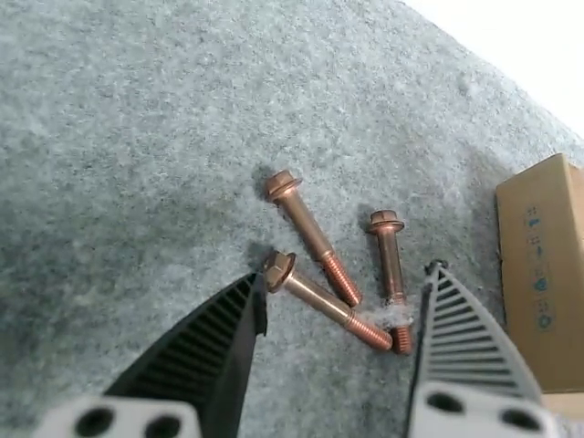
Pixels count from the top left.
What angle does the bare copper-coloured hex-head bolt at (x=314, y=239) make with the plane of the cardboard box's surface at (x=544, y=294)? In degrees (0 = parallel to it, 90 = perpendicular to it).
45 degrees
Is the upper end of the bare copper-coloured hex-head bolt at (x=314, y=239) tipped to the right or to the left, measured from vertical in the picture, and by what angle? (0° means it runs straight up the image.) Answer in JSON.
{"direction": "left", "degrees": 33}
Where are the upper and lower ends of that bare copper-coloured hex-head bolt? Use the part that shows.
(x=273, y=175) and (x=356, y=304)
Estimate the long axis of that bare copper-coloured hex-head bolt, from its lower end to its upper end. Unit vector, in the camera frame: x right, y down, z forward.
(-0.54, -0.84, 0.05)
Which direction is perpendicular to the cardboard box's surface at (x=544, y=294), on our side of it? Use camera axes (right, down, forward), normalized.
(-0.89, -0.30, -0.35)
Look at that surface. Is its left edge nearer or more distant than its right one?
more distant
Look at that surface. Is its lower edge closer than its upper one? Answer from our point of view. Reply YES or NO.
YES
